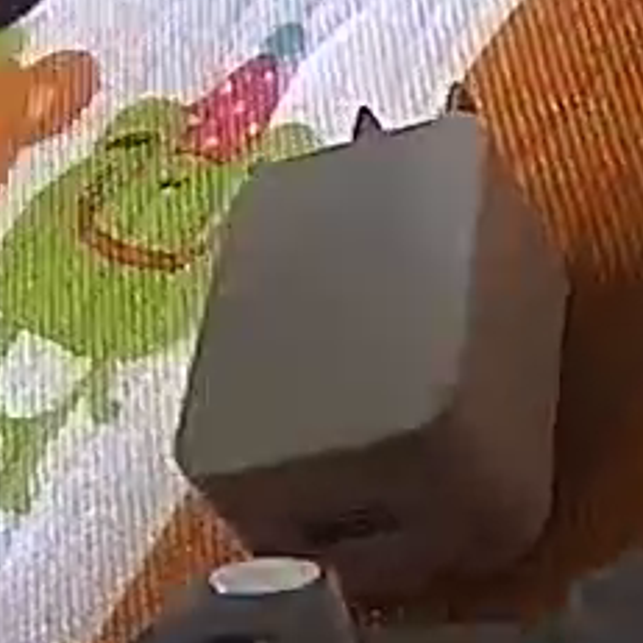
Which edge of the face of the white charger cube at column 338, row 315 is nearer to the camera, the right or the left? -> The right edge
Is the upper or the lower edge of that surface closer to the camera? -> The lower edge
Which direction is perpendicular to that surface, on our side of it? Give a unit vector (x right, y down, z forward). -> (-0.47, -0.64, -0.61)
